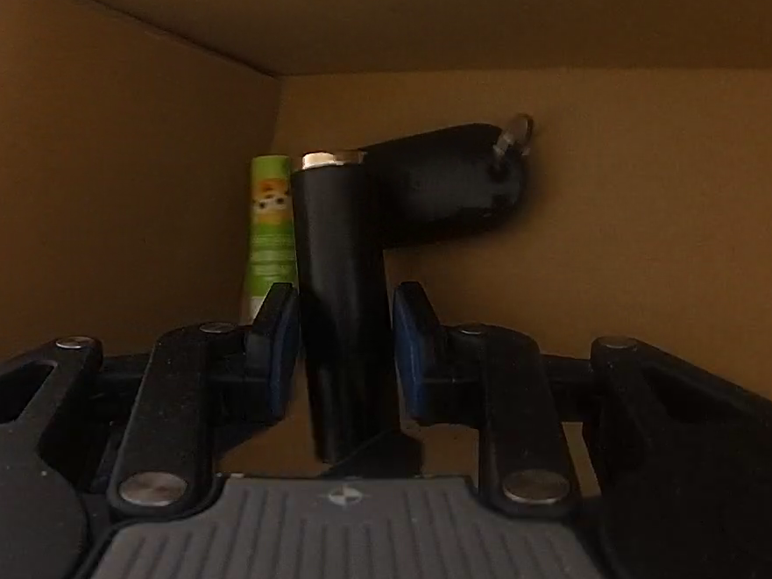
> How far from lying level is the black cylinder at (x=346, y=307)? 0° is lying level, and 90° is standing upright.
1 deg
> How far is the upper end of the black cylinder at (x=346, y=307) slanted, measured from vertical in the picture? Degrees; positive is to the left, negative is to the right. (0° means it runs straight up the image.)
5
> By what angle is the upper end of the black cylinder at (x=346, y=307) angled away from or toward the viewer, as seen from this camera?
4 deg away
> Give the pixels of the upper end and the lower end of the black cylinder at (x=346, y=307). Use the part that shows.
(x=333, y=152) and (x=360, y=461)
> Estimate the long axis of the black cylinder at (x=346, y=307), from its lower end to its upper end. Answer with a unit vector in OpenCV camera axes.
[-0.10, -0.99, 0.09]
